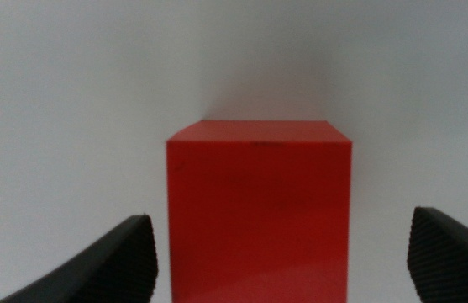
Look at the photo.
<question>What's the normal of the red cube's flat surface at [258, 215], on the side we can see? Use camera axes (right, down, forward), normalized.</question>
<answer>x=-0.04, y=0.15, z=-0.99</answer>
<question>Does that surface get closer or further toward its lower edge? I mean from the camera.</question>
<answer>Further.</answer>
